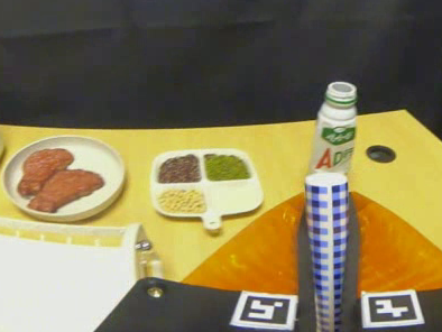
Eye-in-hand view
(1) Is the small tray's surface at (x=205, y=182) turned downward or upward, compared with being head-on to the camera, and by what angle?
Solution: 45° upward
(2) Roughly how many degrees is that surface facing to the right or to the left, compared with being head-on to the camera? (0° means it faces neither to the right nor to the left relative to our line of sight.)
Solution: 4° to the left
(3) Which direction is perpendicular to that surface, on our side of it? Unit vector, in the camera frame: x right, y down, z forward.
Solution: [-0.03, -0.74, -0.68]
